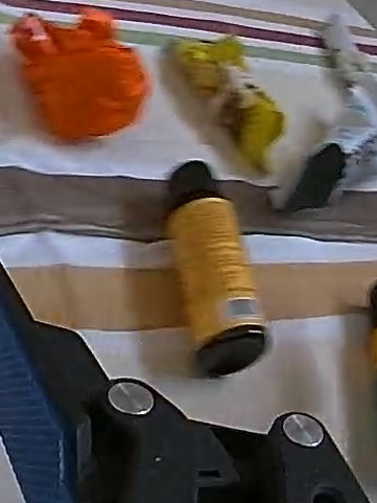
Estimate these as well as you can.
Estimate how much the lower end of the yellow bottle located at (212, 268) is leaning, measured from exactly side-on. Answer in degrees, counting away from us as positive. -35
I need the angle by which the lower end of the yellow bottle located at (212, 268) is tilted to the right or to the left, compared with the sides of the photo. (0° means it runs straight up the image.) to the right by 13 degrees
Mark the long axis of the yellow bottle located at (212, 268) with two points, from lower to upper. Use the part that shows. (232, 373) and (185, 163)
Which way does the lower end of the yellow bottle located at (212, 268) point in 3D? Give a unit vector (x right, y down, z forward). [0.20, 0.78, -0.59]
